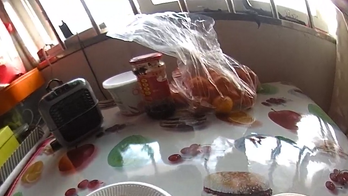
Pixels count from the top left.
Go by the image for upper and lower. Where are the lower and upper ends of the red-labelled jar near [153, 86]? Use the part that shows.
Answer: [161, 118] and [145, 54]
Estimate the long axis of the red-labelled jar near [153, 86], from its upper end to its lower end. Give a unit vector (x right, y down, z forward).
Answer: [0.14, 0.92, 0.36]
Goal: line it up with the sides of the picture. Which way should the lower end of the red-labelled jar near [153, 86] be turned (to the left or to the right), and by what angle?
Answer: Turn it 14° left
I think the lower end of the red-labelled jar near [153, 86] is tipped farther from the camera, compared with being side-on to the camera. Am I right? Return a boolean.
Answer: True
